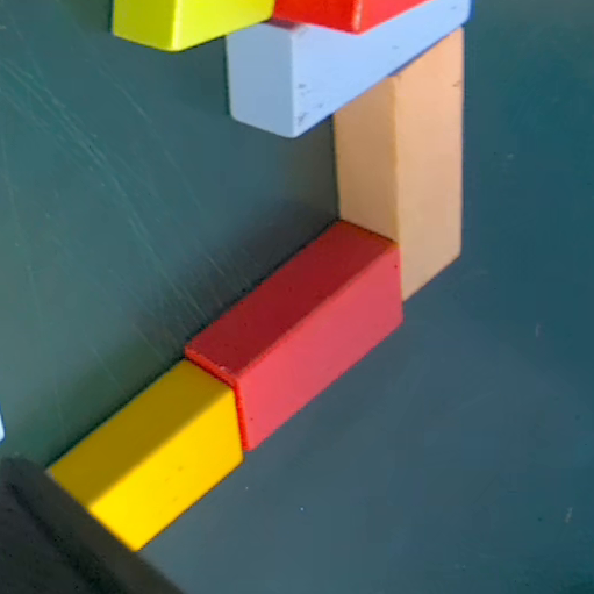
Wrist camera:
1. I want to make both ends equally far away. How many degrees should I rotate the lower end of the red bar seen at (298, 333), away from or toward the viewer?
turn it 25° away from the viewer
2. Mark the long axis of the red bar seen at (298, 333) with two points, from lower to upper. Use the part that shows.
(211, 420) and (390, 241)
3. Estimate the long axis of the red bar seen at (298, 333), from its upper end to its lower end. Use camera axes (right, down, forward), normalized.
(-0.58, 0.68, -0.44)
